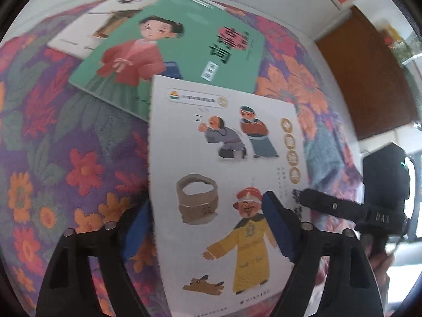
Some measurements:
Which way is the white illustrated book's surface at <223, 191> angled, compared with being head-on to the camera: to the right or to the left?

Right

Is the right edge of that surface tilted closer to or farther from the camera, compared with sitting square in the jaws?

Farther

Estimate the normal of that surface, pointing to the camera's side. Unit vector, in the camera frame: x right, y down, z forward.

[0.39, -0.18, -0.90]

